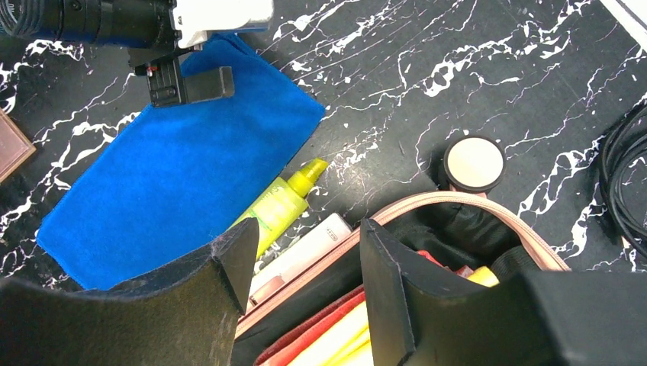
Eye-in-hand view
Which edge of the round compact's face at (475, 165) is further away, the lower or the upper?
the upper edge

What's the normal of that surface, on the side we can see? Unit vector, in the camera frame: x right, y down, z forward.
x=-0.23, y=-0.23, z=-0.95

